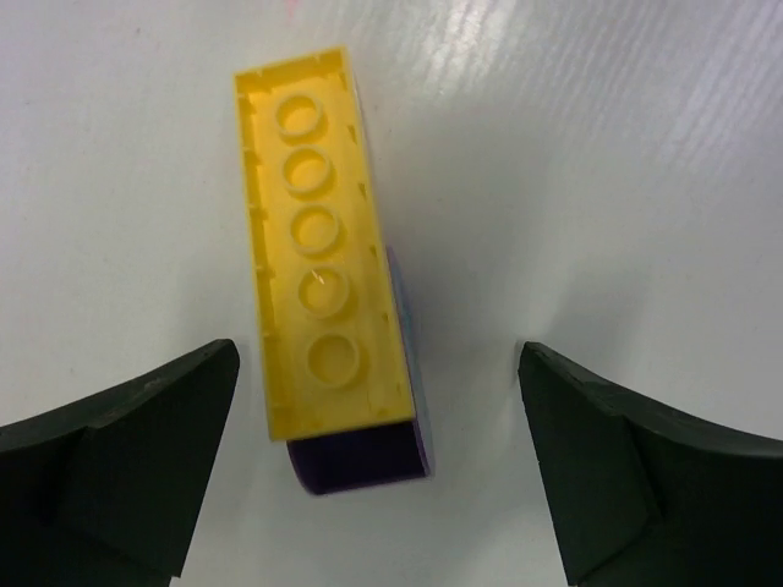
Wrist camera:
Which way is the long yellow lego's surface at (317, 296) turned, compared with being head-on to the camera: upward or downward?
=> upward
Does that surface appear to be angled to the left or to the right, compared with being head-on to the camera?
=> to the left
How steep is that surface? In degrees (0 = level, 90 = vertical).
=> 30 deg
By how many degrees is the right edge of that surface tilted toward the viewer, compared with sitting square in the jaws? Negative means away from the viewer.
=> 13
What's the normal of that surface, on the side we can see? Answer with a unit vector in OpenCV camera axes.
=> x=-0.25, y=-0.19, z=-0.95
